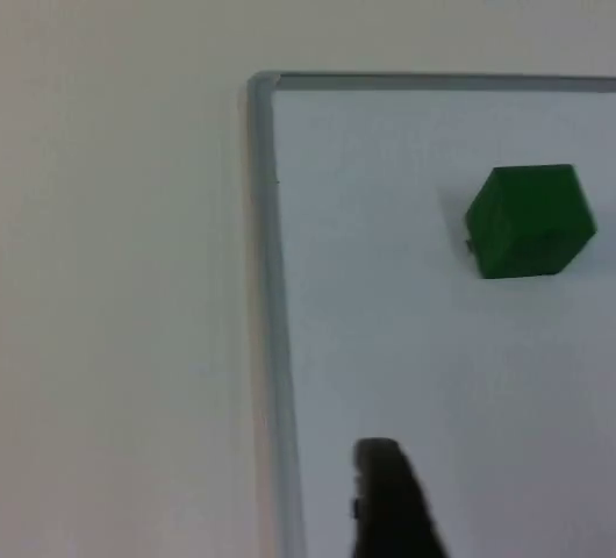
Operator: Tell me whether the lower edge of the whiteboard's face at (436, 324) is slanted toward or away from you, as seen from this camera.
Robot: toward
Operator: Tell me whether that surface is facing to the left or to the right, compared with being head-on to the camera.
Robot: right
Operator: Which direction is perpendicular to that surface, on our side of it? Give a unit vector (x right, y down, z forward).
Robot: x=0.16, y=-0.51, z=-0.85
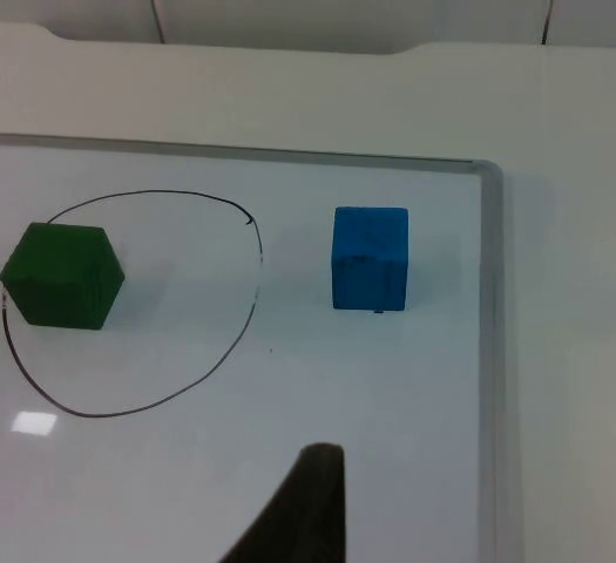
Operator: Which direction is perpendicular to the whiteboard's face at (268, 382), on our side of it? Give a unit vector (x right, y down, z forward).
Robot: x=-0.08, y=-0.67, z=-0.74
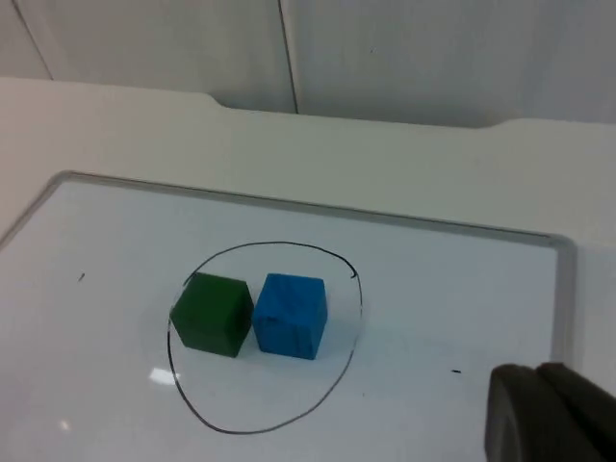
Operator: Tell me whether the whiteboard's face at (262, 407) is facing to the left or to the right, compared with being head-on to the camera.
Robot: left
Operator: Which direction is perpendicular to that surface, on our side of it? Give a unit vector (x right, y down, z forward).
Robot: x=-0.11, y=-0.71, z=-0.70
